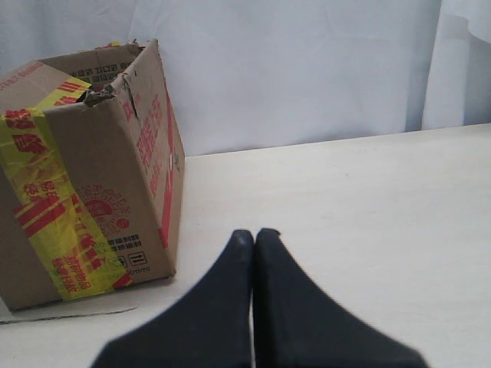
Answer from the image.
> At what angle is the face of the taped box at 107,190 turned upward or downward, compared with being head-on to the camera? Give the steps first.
Normal (right, down, forward): (0.21, 0.50, -0.84)
Result: downward by 31°
